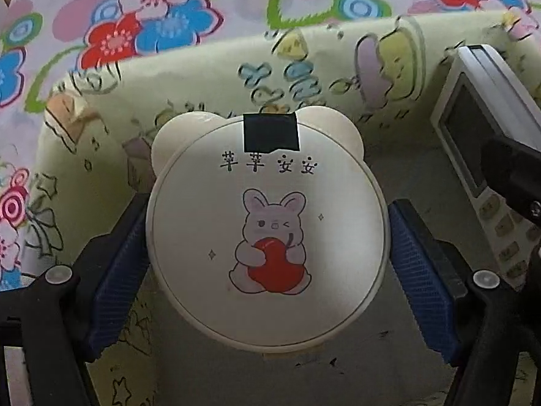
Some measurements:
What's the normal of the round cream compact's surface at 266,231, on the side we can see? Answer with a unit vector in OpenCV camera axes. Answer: [0.15, -0.25, -0.96]
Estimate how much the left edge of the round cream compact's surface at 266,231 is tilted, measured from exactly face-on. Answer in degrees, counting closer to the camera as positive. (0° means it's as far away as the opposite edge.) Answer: 8
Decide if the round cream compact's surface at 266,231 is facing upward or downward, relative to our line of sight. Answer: up
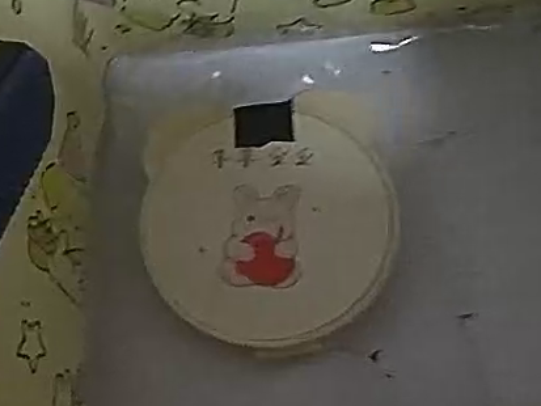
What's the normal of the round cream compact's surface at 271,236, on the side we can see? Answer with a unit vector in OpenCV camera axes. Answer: [-0.15, -0.26, -0.95]
